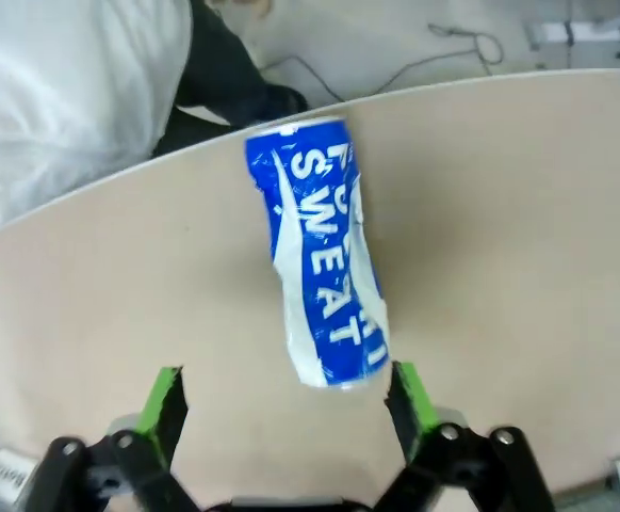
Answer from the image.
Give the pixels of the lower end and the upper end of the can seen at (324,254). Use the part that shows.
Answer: (344,387) and (300,121)
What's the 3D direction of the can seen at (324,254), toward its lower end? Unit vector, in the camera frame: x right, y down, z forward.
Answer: x=0.16, y=0.97, z=0.16
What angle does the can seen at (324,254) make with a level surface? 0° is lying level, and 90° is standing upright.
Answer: 3 deg
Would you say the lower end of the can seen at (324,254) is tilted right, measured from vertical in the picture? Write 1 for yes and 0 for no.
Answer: 1
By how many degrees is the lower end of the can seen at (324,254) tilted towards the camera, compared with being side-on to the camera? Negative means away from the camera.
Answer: -11
